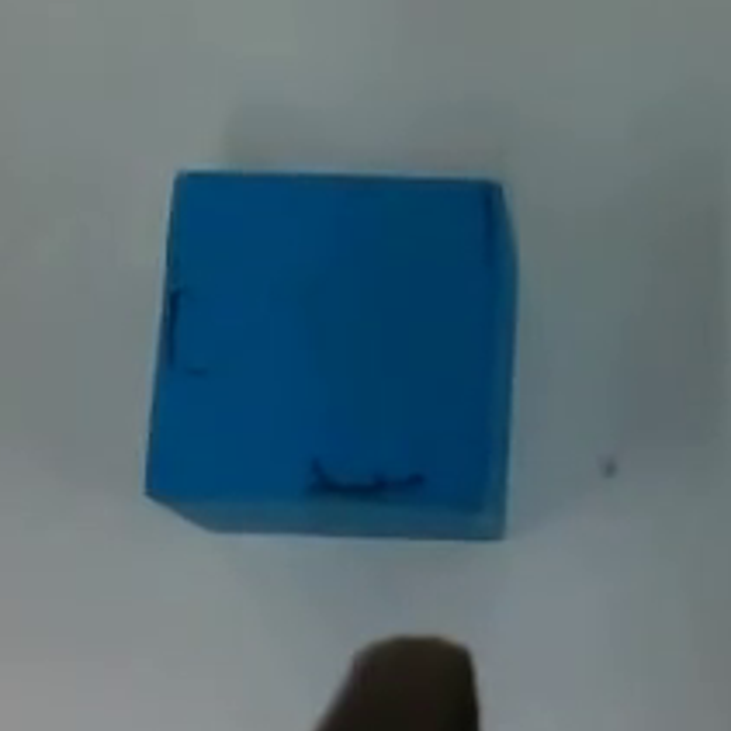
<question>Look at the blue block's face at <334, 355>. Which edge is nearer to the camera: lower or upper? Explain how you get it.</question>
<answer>Normal (right, down, forward): [-0.12, -0.20, -0.97]
Result: The lower edge</answer>
